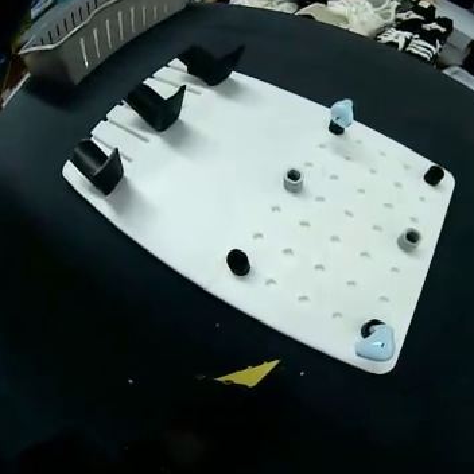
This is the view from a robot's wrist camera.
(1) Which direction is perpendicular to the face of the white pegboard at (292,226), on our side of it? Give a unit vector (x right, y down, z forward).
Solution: [-0.15, -0.40, -0.90]
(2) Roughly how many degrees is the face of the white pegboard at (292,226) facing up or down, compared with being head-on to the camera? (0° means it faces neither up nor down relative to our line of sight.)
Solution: 26° up
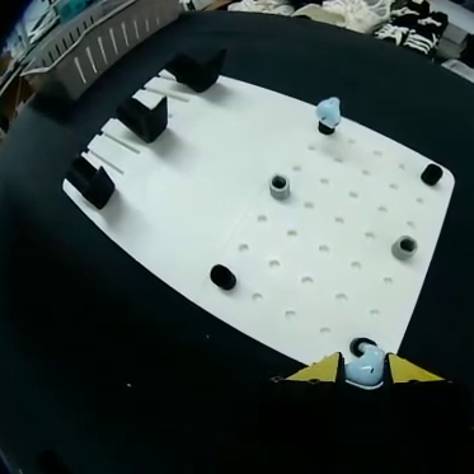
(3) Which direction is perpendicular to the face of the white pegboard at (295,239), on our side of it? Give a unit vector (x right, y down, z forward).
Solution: [-0.22, -0.36, -0.91]
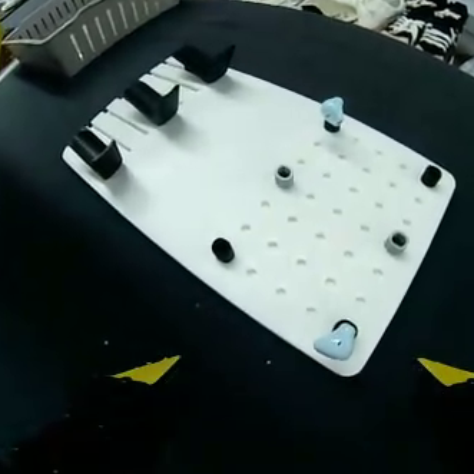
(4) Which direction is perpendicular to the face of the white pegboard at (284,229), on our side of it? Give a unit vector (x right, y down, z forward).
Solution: [-0.17, -0.39, -0.90]
